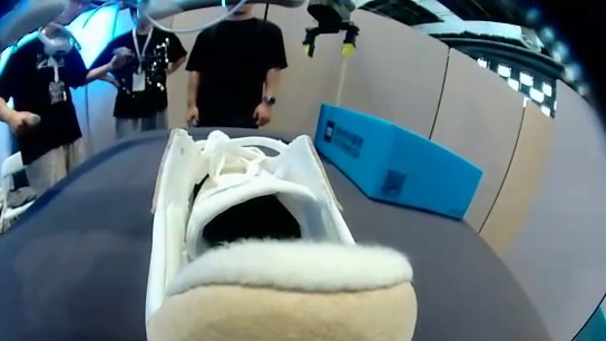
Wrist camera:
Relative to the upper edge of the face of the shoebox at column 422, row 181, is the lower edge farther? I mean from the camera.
Yes
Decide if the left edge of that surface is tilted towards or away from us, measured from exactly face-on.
Towards us
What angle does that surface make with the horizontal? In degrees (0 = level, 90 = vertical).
89°
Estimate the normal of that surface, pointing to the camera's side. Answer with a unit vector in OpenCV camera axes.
(0.24, 0.33, -0.91)
